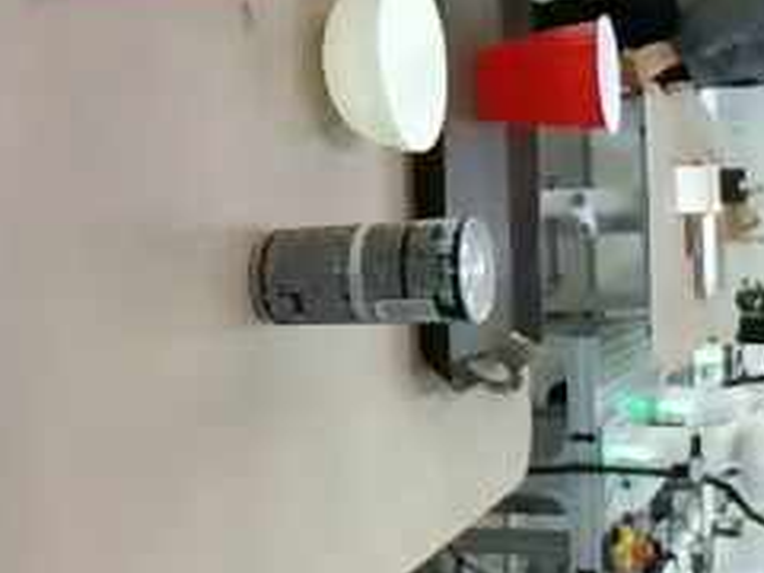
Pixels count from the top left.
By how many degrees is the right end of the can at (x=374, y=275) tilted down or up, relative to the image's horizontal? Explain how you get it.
Ends: right (x=493, y=265); left (x=254, y=284)
Result: up by 5°

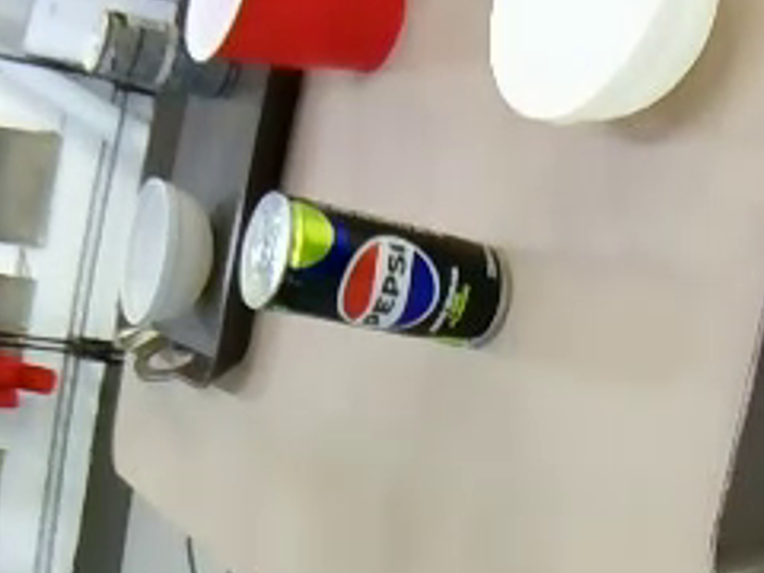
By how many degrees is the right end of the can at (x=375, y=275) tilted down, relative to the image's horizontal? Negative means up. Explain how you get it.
Ends: right (x=506, y=307); left (x=242, y=245)
Result: 13

